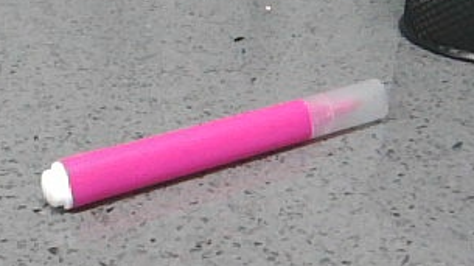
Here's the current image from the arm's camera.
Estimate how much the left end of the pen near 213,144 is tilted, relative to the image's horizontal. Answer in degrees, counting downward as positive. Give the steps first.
Ends: left 42,189; right 387,98
Result: 15
